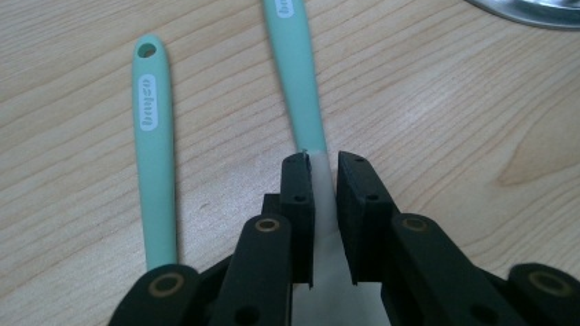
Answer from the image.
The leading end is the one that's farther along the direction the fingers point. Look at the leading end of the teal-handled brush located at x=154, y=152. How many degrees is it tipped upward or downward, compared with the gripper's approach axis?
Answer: 59 degrees up
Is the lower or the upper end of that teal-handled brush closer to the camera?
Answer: Lower
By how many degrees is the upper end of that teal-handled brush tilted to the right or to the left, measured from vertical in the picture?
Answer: 3 degrees left
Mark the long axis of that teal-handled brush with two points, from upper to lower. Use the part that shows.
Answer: x=148, y=34 and x=161, y=267
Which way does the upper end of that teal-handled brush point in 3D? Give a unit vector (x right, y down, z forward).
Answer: (-0.16, -0.96, 0.23)
